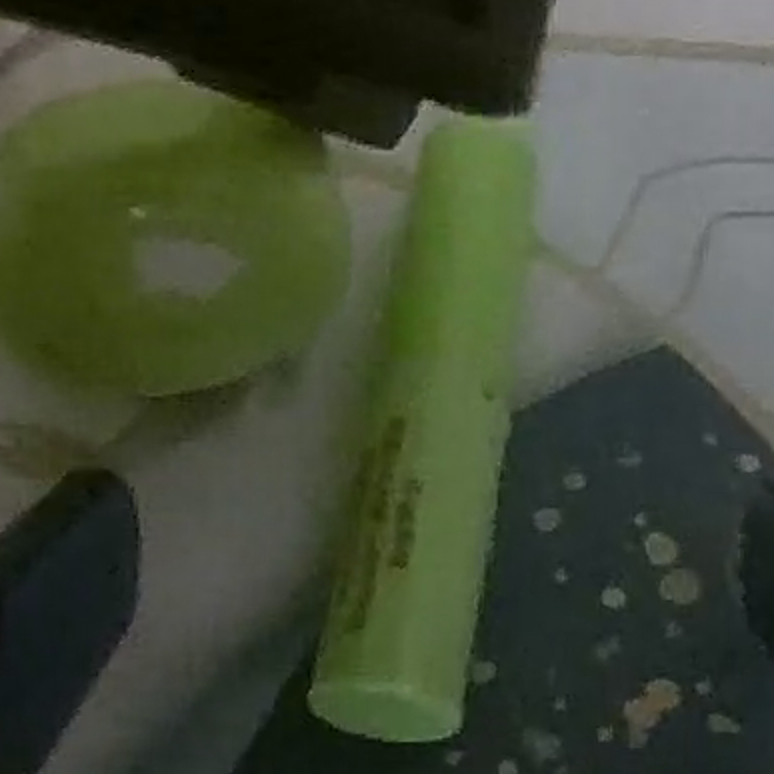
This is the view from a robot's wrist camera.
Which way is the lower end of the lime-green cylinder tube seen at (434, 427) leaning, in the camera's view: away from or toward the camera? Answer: toward
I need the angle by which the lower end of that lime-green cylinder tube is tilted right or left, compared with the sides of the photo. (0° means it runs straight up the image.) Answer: 10 degrees left
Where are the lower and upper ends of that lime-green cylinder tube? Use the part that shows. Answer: (380, 742) and (488, 110)
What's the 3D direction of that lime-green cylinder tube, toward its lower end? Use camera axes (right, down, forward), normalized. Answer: (-0.16, 0.84, -0.51)
